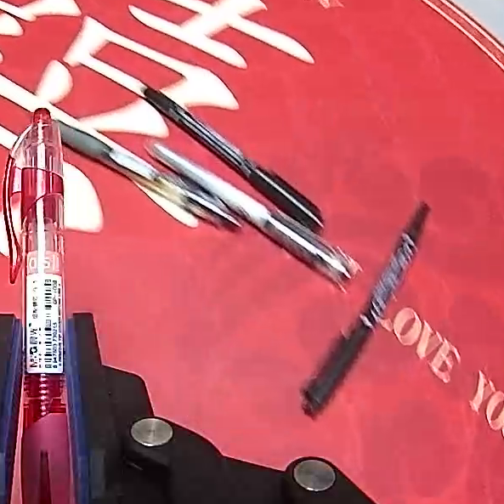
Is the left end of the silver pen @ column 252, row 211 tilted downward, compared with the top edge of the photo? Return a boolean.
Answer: False
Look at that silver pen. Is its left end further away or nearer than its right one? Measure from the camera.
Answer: Further away.
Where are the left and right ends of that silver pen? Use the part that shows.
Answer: column 149, row 146 and column 352, row 278
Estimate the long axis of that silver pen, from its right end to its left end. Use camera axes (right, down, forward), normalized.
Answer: (-0.82, -0.55, 0.15)
